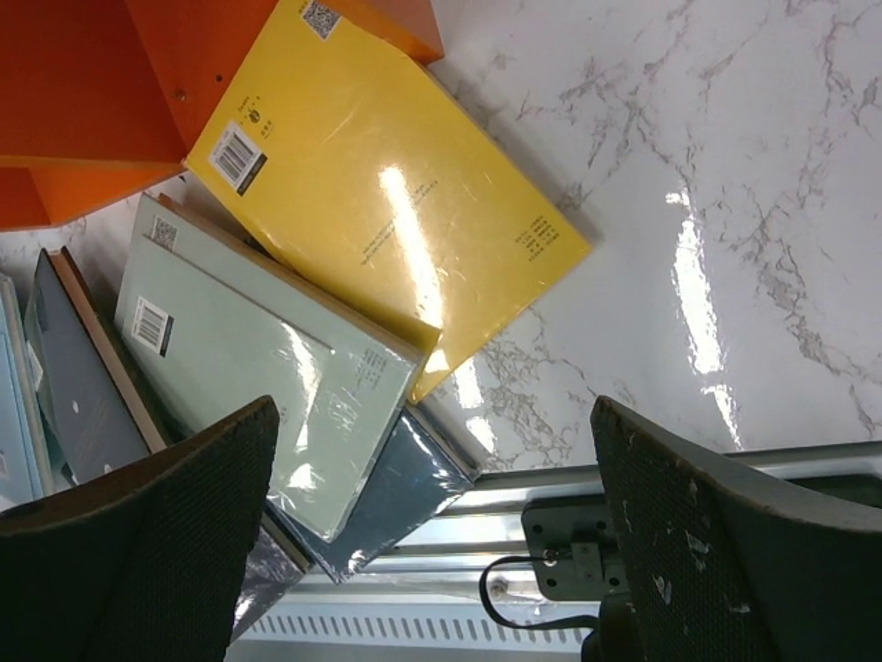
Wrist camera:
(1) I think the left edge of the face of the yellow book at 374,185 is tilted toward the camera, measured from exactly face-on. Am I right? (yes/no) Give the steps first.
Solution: Normal (right, down, forward): (-0.29, 0.30, -0.91)
Result: No.
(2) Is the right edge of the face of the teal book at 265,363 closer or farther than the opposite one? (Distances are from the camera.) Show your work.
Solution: Normal (right, down, forward): (-0.34, 0.22, -0.91)
Result: Closer.
